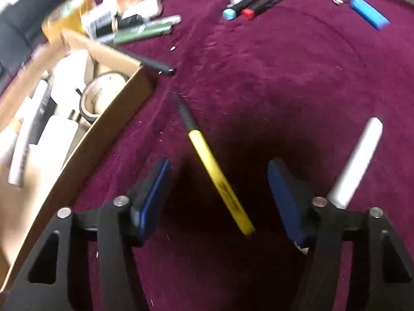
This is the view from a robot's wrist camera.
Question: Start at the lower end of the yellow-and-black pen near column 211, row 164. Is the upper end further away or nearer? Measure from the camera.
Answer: further away

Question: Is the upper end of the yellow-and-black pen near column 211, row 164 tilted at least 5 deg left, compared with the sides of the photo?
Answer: yes

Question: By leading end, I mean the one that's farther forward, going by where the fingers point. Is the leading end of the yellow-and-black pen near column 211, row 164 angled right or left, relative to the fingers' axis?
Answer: left

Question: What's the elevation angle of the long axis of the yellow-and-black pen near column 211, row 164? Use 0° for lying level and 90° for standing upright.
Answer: 2 deg

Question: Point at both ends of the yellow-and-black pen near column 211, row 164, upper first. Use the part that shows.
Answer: column 174, row 92 and column 250, row 235

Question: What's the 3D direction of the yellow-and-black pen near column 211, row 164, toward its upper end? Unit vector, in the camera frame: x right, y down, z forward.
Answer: (-0.43, -0.82, 0.38)

